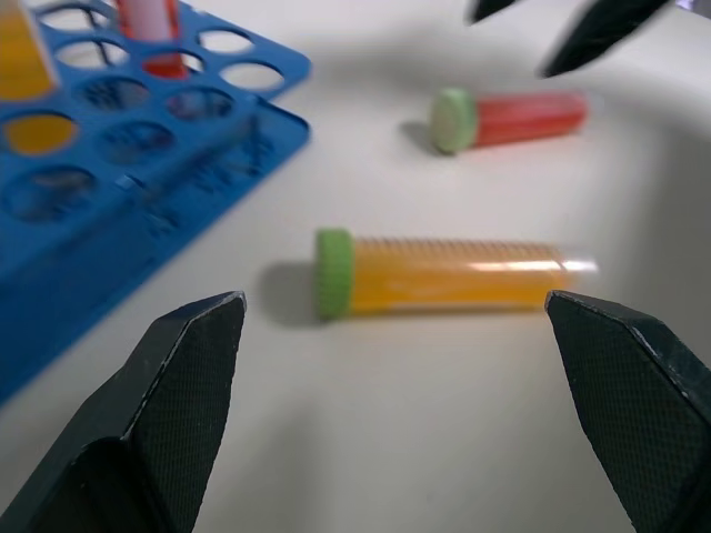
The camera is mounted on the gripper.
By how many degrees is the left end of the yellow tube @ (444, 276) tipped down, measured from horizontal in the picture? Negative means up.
1
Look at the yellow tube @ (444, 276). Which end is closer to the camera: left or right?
the left end
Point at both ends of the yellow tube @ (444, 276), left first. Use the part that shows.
(313, 278) and (589, 275)
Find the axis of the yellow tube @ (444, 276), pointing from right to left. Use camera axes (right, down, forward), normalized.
[-0.98, 0.01, -0.21]
